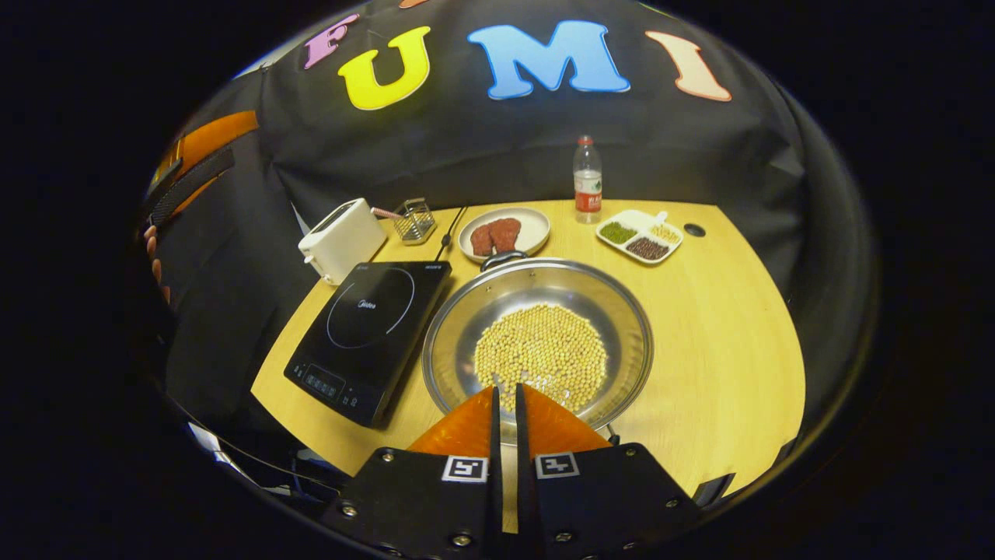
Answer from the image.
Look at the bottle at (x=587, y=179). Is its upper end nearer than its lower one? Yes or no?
yes
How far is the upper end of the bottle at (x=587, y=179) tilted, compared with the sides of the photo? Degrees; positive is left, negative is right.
2
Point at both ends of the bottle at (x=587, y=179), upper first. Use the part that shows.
(x=585, y=135) and (x=587, y=223)
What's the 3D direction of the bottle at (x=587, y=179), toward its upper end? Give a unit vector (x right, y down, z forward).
x=-0.15, y=-0.79, z=-0.60
